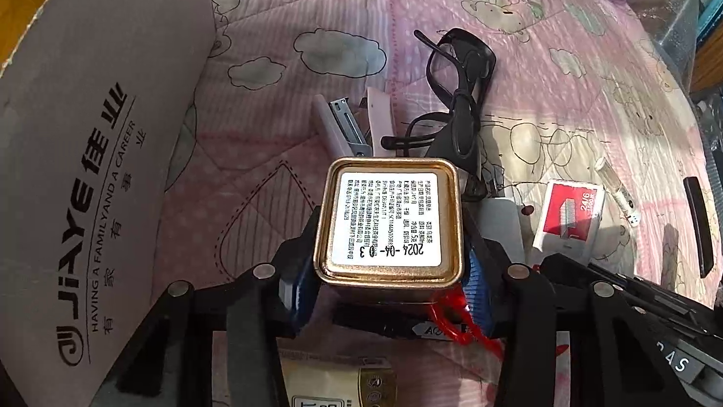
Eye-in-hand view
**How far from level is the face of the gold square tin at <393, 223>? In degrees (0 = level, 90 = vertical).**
22 degrees

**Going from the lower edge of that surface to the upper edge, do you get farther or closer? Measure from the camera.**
Farther

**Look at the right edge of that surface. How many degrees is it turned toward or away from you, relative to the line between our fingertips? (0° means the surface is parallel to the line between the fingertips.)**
4 degrees toward

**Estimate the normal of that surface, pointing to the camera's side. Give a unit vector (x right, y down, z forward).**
x=-0.15, y=-0.42, z=-0.89

